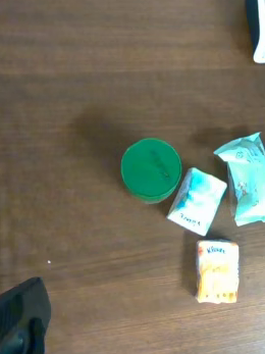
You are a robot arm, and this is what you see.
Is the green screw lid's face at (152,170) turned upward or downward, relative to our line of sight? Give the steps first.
Normal (right, down, forward): (-0.03, -0.15, -0.99)
Result: up
